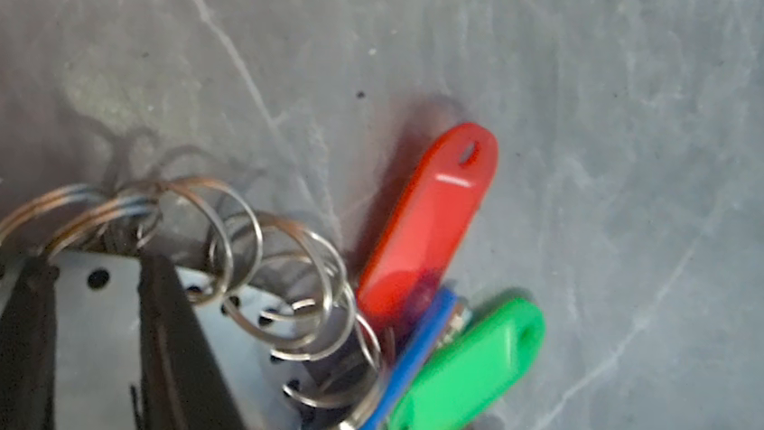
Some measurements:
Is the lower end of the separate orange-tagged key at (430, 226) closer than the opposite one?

nope

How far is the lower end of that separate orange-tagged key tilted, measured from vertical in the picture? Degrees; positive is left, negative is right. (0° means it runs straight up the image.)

28

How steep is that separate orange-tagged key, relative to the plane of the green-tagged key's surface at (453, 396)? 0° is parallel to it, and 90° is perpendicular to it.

2 deg

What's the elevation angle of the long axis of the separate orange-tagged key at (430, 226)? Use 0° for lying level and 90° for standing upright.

1 deg

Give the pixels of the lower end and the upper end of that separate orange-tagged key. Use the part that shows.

(376, 327) and (481, 127)

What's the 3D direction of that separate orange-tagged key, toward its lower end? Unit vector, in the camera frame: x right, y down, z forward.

[-0.51, 0.85, 0.17]

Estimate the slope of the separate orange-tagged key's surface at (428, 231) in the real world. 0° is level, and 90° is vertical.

1 deg

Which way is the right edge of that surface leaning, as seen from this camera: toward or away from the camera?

away

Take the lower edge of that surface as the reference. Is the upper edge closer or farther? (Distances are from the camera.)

closer

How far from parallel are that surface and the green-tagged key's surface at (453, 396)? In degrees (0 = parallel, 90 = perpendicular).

5 deg

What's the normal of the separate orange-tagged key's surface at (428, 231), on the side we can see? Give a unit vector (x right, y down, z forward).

[0.61, 0.49, -0.63]

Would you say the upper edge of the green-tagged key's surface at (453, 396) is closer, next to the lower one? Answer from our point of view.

yep

